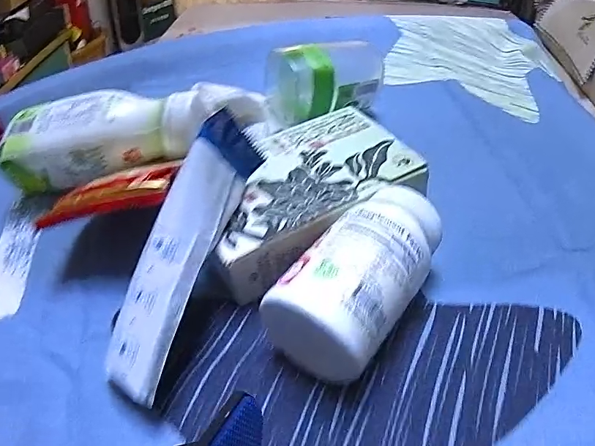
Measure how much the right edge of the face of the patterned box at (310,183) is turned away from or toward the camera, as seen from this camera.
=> 2° toward the camera
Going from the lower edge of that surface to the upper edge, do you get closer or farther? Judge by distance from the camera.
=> farther
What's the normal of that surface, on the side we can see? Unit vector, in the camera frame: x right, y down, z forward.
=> [-0.05, -0.69, -0.72]
